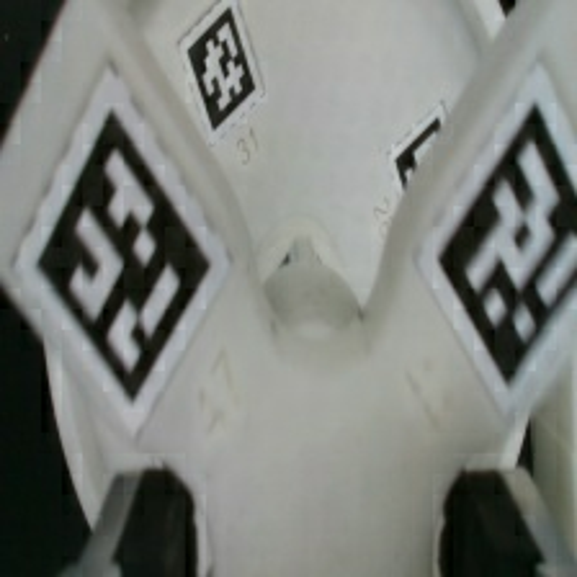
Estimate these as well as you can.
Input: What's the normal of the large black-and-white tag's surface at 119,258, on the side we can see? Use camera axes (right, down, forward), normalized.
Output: x=0.01, y=0.24, z=-0.97
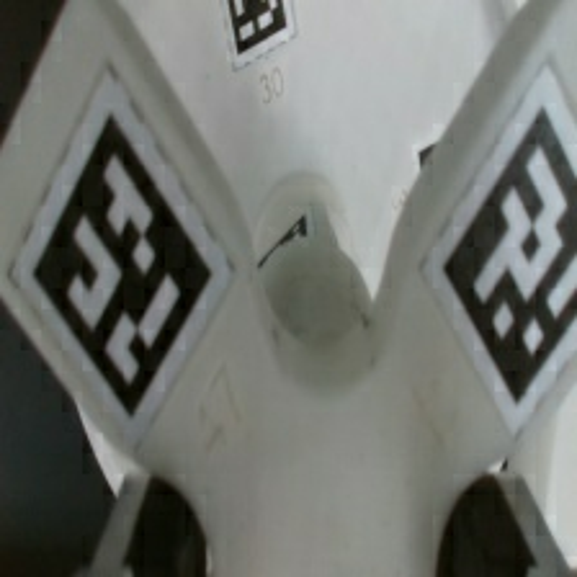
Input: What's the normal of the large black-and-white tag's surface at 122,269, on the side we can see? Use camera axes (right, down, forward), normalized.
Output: x=0.02, y=0.37, z=-0.93
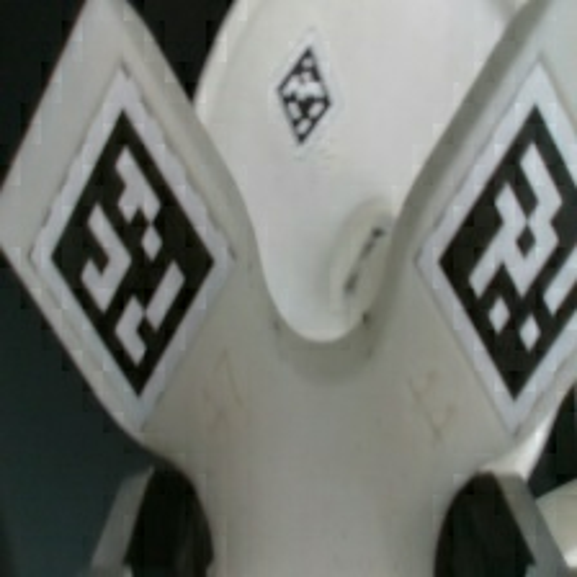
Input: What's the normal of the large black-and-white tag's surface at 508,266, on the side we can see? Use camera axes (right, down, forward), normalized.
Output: x=-0.06, y=0.31, z=-0.95
